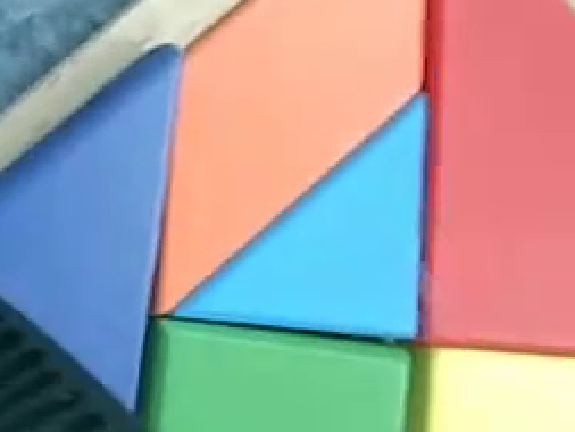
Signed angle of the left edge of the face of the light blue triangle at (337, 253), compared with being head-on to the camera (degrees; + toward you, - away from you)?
26
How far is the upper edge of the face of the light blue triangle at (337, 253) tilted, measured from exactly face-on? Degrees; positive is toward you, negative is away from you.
2
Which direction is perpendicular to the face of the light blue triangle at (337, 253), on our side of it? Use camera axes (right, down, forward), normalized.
x=0.40, y=0.01, z=-0.92
